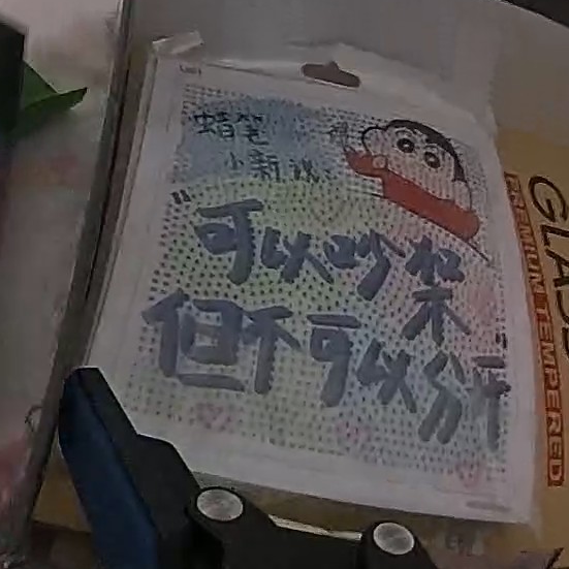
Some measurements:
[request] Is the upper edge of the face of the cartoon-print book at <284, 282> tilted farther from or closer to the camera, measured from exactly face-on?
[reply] farther
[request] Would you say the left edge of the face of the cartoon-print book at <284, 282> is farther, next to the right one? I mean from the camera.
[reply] no
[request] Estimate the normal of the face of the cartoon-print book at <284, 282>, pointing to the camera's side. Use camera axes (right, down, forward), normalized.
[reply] (0.28, -0.49, -0.83)
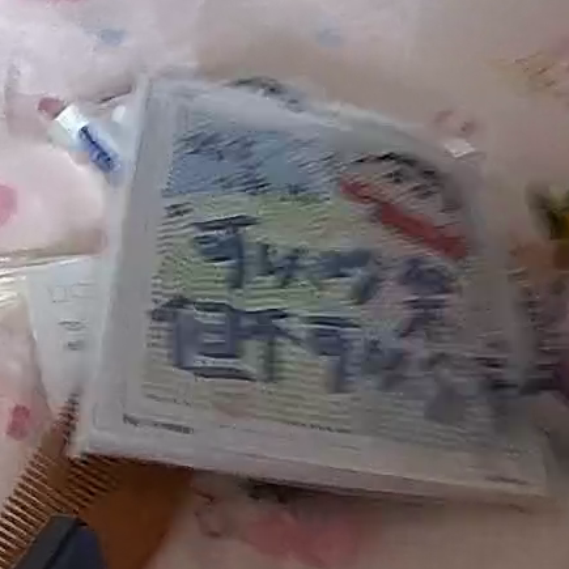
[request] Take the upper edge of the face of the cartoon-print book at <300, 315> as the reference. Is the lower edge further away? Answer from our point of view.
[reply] no
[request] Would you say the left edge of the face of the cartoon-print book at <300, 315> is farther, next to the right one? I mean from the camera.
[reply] no
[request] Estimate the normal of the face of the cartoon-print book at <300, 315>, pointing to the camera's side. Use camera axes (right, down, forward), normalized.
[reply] (0.33, -0.56, -0.76)
